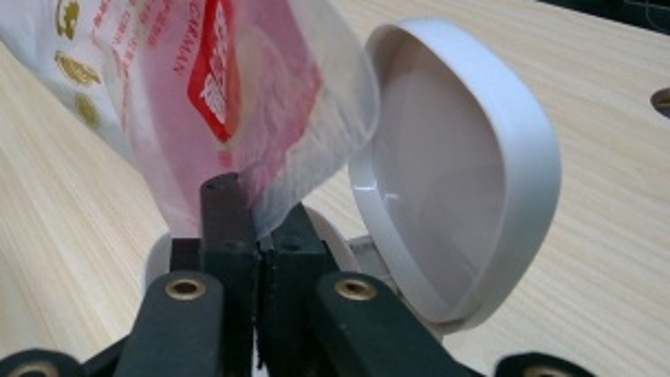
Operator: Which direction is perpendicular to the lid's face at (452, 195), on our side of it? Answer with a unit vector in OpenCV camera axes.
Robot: (-0.96, 0.09, -0.26)
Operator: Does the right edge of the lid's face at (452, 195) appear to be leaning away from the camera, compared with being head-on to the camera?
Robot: No
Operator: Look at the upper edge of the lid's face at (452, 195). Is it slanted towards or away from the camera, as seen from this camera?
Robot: Towards
